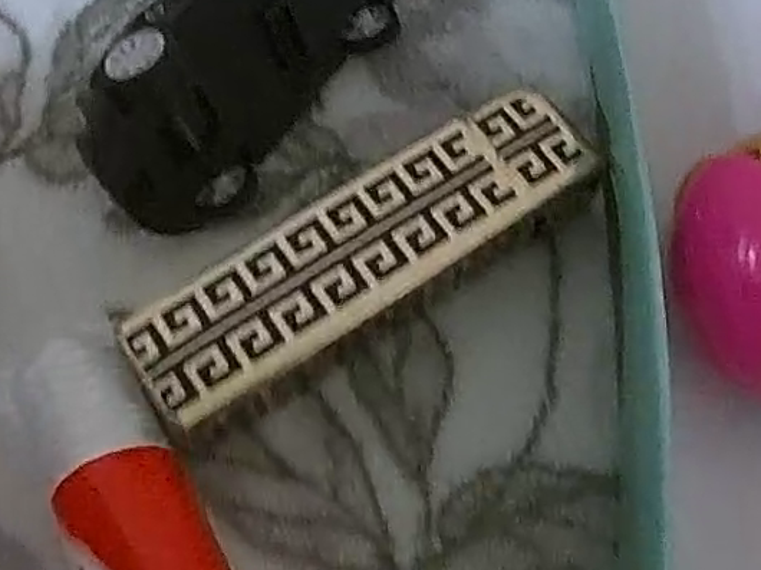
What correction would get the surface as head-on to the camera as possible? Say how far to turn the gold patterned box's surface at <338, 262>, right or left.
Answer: Turn it right by 3 degrees
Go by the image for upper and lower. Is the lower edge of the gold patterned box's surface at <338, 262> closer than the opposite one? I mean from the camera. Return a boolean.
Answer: True
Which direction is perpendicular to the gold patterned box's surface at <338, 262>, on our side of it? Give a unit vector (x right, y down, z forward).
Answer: (0.01, -0.41, -0.91)
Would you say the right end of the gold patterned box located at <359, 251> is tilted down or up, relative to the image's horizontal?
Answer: Up
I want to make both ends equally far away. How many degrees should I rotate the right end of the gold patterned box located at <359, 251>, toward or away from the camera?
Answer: Turn it toward the camera by 15 degrees
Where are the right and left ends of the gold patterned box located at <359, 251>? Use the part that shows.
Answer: <574, 113> and <145, 393>
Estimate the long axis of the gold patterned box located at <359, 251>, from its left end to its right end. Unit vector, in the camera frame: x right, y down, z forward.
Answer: (0.81, -0.54, 0.24)
